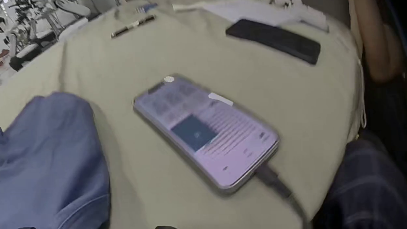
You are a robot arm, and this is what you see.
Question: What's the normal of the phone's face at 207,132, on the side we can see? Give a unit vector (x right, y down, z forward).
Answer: (-0.09, -0.71, -0.70)

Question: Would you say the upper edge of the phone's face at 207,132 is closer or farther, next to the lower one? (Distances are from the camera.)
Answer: Farther

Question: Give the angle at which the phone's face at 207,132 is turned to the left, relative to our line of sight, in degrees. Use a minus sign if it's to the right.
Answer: 4

